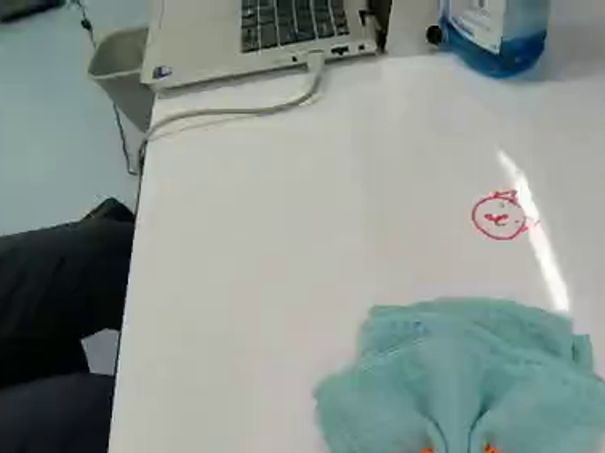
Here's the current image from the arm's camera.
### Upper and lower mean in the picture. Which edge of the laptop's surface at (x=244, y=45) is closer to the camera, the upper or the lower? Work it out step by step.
Normal (right, down, forward): x=-0.30, y=-0.68, z=-0.67
Result: Lower

